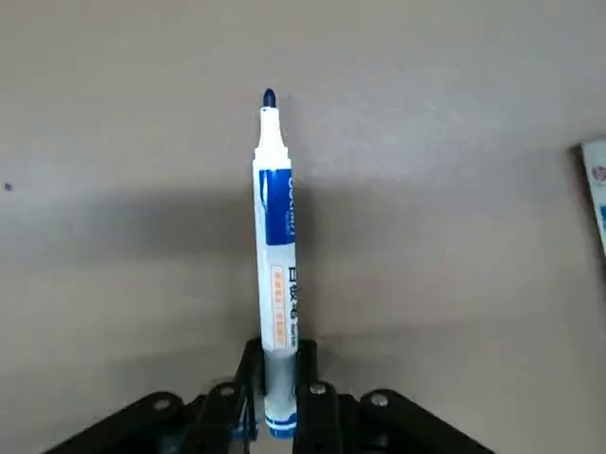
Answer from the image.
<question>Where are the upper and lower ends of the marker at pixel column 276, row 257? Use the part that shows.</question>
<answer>column 269, row 89 and column 283, row 438</answer>
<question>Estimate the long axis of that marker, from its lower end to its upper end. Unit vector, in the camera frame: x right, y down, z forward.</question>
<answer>[-0.03, -1.00, -0.06]</answer>
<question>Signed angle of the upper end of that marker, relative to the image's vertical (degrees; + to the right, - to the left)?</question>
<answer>-2</answer>
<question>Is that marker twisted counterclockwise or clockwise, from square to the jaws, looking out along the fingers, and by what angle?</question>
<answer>1 degree CCW.</answer>
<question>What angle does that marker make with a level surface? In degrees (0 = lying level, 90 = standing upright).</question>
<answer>2 degrees.</answer>
